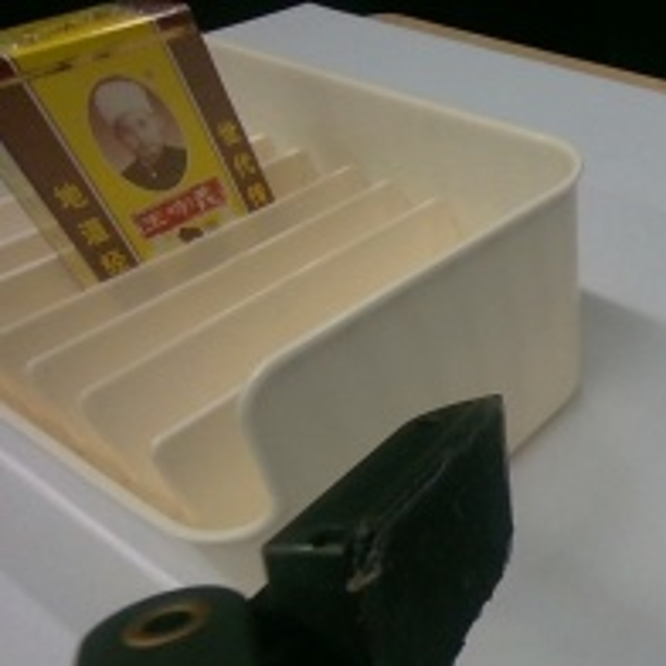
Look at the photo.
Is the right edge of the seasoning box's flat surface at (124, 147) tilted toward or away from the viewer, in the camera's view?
away
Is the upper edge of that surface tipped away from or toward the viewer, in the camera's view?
toward
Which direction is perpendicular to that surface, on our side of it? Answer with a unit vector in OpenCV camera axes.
[0.59, 0.33, -0.74]
